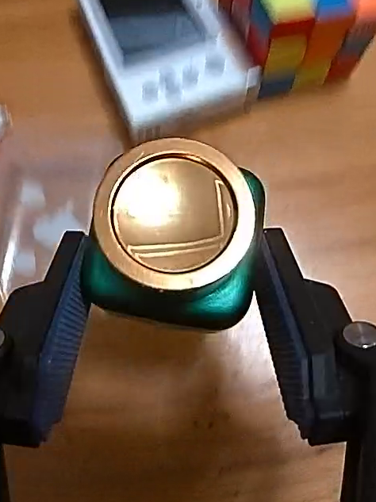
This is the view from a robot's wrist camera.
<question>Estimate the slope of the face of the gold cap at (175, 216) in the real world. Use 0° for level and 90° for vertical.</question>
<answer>3°</answer>
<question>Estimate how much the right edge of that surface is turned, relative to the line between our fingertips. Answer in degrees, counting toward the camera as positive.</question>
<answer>2</answer>
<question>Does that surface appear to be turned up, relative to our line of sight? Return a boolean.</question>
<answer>True</answer>
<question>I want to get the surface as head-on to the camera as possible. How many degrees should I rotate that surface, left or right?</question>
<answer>Turn it 2° right</answer>
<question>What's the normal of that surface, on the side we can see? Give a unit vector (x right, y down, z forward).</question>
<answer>(-0.01, -0.27, -0.96)</answer>
